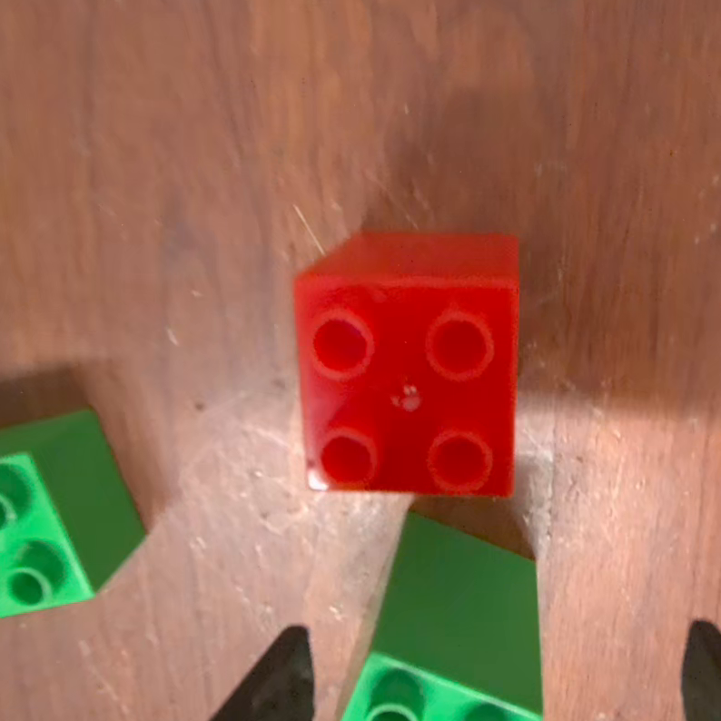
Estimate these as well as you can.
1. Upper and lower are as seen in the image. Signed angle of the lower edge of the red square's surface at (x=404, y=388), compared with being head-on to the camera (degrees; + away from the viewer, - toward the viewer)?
18
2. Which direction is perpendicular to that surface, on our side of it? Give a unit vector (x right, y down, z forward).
(-0.20, 0.27, -0.94)
